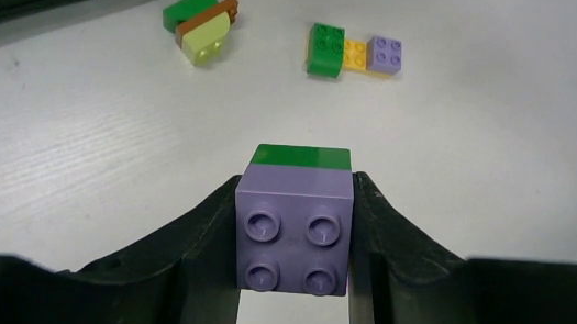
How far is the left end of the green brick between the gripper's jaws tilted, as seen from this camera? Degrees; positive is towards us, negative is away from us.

-1

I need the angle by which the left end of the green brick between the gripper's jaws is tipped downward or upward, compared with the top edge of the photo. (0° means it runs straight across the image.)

3 degrees up

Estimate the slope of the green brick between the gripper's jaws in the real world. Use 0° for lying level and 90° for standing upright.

16 degrees

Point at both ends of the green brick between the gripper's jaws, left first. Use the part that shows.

x=251, y=154 and x=350, y=159

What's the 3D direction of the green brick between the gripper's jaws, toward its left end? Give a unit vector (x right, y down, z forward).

x=-1.00, y=-0.05, z=0.04

